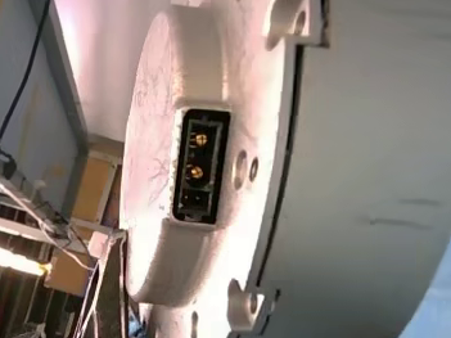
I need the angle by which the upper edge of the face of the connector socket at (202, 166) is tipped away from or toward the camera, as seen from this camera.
Away by 4°
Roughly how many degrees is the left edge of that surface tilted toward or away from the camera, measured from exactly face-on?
Toward by 7°
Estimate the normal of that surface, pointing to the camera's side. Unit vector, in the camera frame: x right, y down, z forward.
[0.17, -0.06, -0.98]
